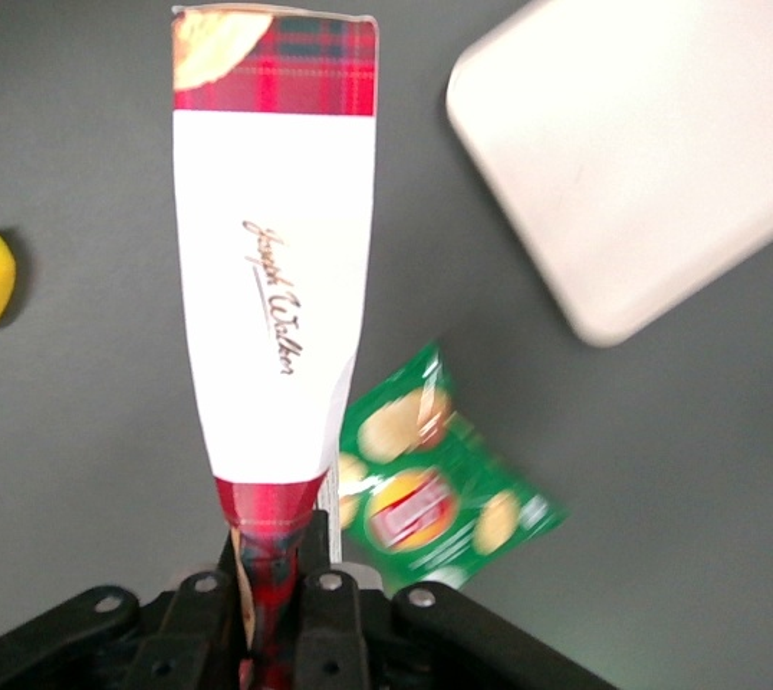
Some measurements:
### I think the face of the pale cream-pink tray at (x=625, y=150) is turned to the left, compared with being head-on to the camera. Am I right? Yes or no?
no

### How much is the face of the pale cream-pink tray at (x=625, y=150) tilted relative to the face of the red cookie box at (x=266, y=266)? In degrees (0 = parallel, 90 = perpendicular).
7 degrees

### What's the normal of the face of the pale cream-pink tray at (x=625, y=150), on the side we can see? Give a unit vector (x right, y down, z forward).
[0.12, 0.20, -0.97]

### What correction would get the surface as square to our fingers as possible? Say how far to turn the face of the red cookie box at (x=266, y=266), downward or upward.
turn it 1 degree down

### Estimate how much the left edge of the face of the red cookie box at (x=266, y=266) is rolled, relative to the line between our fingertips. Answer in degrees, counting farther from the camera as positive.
-6

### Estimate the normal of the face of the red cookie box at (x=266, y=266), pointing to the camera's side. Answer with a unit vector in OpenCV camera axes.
[0.23, 0.14, -0.96]

